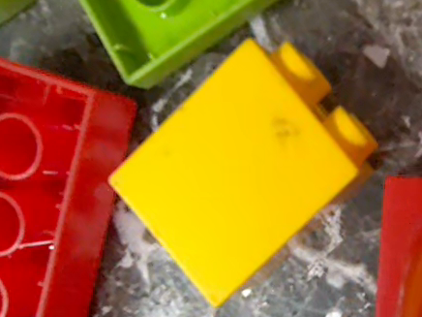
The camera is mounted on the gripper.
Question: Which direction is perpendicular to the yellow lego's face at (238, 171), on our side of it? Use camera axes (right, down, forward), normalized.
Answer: x=-0.34, y=-0.01, z=-0.94

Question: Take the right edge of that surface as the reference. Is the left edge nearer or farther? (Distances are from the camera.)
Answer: farther

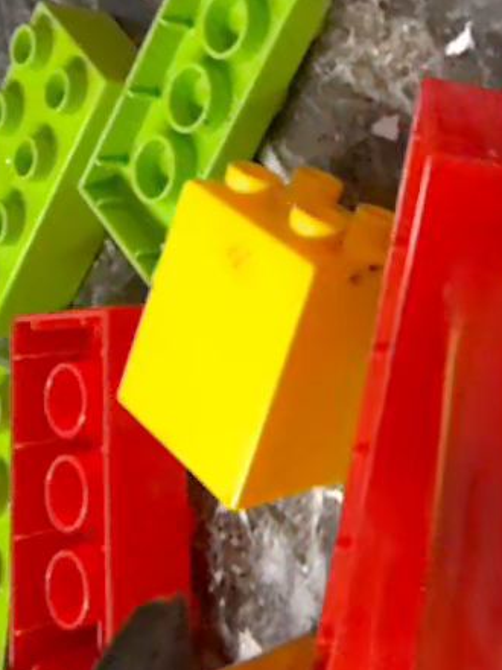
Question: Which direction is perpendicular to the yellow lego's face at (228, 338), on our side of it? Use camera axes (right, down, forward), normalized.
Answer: x=-0.71, y=0.06, z=-0.70

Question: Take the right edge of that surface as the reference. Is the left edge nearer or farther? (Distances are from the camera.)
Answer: farther

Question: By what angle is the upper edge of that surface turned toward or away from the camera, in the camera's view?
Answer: 5° toward the camera

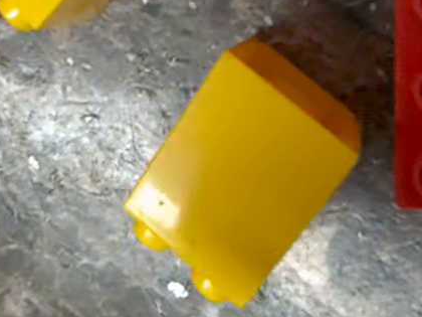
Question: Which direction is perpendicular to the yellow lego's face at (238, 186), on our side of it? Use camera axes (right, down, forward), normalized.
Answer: x=-0.22, y=0.25, z=-0.94

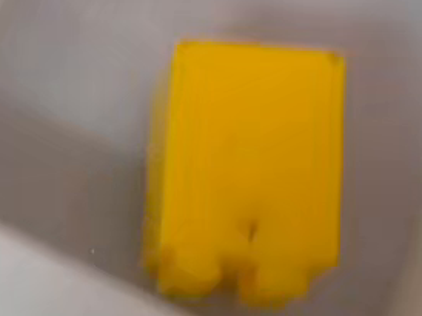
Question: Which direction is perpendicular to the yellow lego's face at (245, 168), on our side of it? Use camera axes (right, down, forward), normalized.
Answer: x=0.18, y=-0.21, z=-0.96

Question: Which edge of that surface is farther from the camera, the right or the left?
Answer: the right edge

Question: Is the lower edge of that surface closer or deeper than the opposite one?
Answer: closer

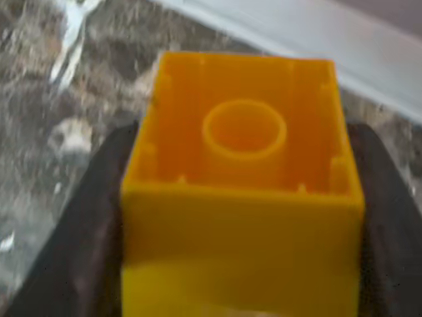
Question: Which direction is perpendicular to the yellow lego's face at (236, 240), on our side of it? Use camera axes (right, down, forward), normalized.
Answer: x=-0.12, y=0.65, z=-0.75

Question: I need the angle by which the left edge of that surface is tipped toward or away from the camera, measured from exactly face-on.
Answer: 7° away from the camera

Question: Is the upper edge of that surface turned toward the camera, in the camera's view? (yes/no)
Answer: yes

